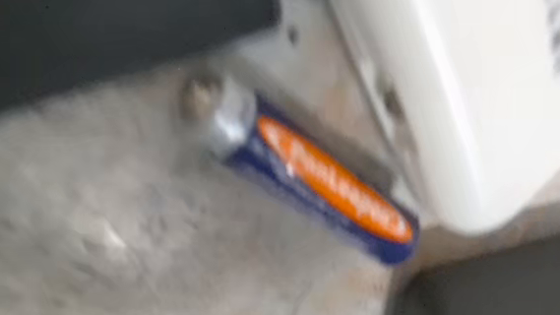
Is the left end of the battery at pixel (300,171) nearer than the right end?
Yes.
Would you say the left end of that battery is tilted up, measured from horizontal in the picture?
Yes.
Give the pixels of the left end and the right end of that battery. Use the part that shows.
(184,85) and (412,254)
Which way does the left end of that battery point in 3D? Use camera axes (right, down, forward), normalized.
x=-0.66, y=-0.45, z=-0.60
